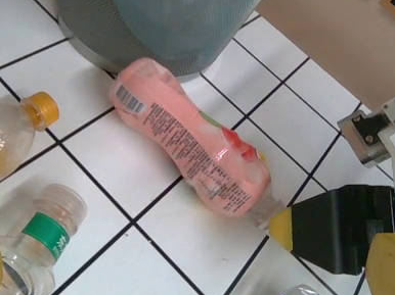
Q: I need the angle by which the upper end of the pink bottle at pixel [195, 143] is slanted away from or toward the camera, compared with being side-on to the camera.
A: away from the camera by 6°
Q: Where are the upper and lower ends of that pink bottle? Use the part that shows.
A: [124, 68] and [270, 221]
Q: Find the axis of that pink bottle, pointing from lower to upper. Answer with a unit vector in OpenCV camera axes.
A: x=-0.69, y=-0.72, z=0.08
